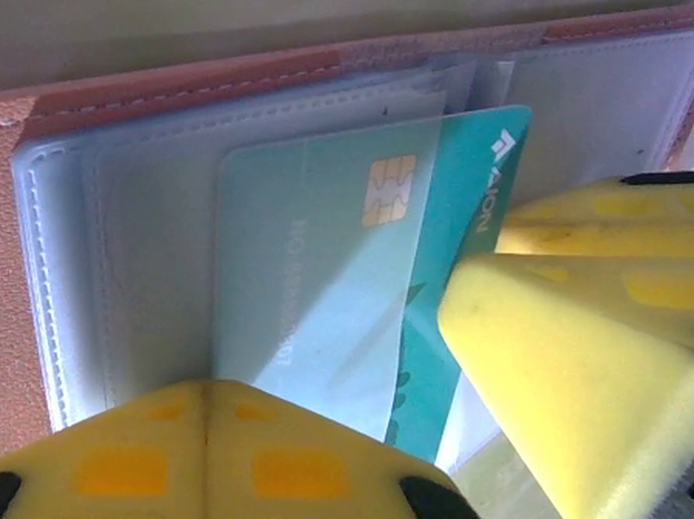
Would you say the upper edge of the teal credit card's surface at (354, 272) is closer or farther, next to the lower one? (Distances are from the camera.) closer
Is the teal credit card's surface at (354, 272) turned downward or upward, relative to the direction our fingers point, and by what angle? upward by 3°
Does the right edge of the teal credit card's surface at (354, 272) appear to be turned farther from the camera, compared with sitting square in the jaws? yes
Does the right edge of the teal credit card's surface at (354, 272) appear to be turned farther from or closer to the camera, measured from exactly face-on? farther from the camera
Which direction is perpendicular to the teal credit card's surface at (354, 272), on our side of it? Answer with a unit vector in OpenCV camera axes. (0.54, 0.50, -0.67)
